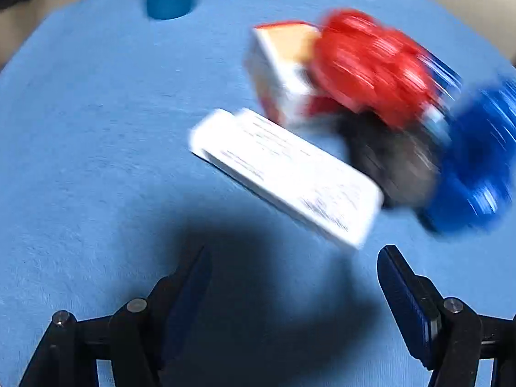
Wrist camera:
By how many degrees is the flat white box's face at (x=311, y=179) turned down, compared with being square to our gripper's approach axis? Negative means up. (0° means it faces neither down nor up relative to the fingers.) -44
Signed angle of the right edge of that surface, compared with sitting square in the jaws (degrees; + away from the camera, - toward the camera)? 10
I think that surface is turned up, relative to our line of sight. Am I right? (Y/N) Y
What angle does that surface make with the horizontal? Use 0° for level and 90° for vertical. 3°.
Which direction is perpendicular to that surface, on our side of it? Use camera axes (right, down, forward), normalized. x=0.09, y=-0.42, z=-0.91
